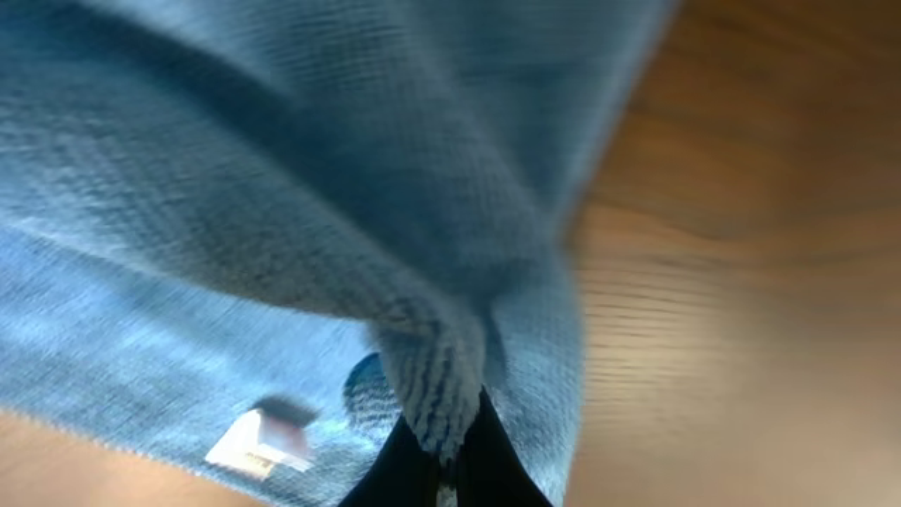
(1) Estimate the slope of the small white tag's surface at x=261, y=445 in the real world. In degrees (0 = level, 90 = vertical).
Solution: 8 degrees
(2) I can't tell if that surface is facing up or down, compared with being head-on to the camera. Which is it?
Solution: down
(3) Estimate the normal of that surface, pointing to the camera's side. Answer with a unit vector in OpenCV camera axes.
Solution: x=0.23, y=0.38, z=-0.90
